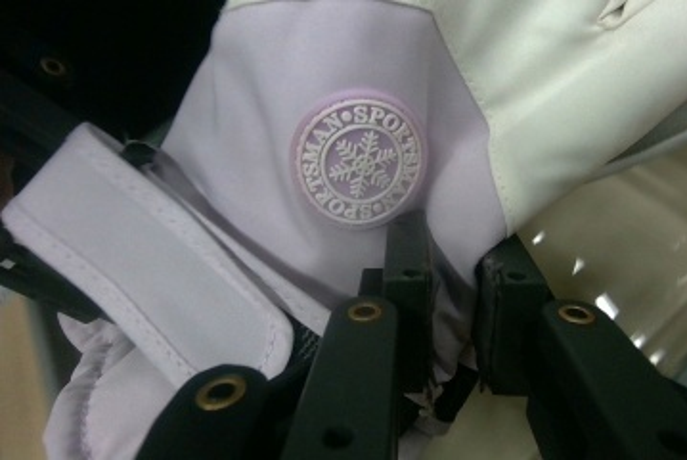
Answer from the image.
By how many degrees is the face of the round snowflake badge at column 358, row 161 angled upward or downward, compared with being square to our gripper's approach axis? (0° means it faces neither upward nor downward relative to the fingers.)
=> 0°.
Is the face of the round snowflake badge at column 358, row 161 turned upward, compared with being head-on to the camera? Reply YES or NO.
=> NO
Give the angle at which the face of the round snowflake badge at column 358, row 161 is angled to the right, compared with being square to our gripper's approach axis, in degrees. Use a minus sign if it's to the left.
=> 5
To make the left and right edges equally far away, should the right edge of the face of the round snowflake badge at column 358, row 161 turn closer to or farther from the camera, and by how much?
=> Turn it 1° farther from the camera.
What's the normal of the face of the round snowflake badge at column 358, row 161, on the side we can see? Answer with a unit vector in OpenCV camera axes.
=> [-0.05, 0.30, -0.95]
